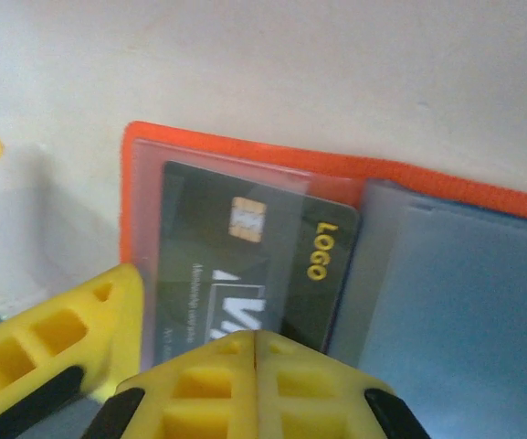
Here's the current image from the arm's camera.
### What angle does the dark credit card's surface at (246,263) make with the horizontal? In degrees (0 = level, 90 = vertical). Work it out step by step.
Normal (right, down, forward): x=-0.35, y=0.18, z=-0.92
Up: x=-0.54, y=0.23, z=-0.81
Result: 13 degrees

